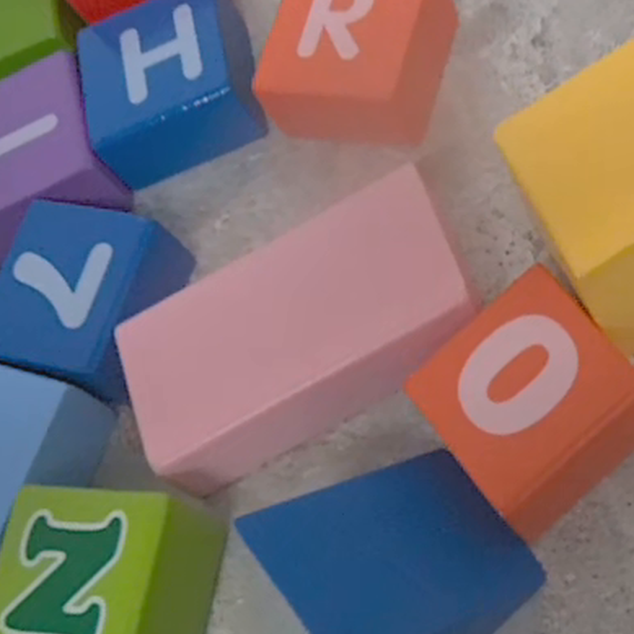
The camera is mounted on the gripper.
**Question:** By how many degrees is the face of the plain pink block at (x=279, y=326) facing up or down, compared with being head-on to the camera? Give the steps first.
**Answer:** Normal (right, down, forward): x=-0.42, y=-0.42, z=-0.80
Result: up by 27°

